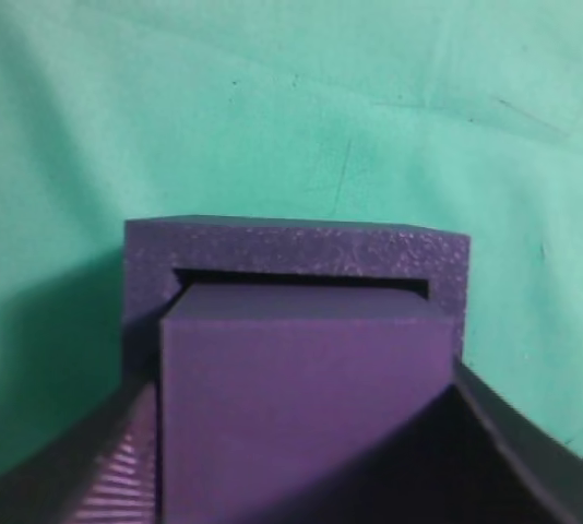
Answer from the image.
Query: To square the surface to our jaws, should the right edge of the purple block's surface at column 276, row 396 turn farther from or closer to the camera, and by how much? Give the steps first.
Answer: Normal (right, down, forward): x=0.07, y=0.10, z=-0.99
Line between the fingertips: x=1.00, y=-0.01, z=0.00
Result: turn it closer to the camera by 4°
